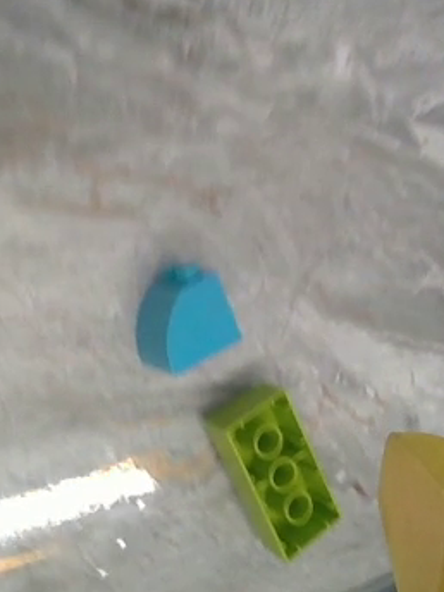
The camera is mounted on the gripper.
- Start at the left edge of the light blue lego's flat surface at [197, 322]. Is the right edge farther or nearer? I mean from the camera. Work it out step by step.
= Normal (right, down, forward): x=0.49, y=0.07, z=-0.87
Result: Farther
